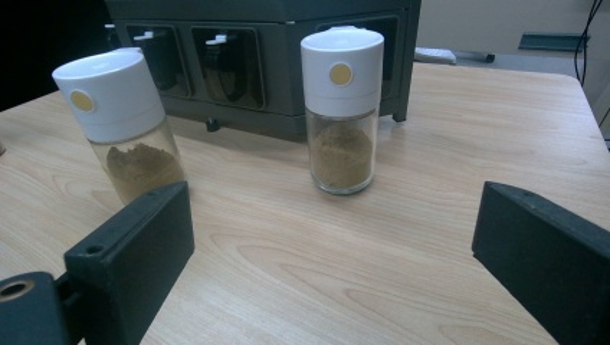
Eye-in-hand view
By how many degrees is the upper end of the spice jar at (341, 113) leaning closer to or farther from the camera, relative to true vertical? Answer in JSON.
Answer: {"direction": "closer", "degrees": 1}
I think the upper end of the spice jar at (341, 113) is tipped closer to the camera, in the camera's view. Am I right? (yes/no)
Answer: Yes.
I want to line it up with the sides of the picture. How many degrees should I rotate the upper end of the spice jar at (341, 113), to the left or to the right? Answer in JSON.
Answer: {"turn": "none", "degrees": 0}
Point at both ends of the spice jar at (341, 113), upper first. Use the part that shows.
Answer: (341, 27) and (341, 193)
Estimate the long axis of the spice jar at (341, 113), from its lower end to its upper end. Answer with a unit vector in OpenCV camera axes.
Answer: [-0.07, -0.80, -0.60]
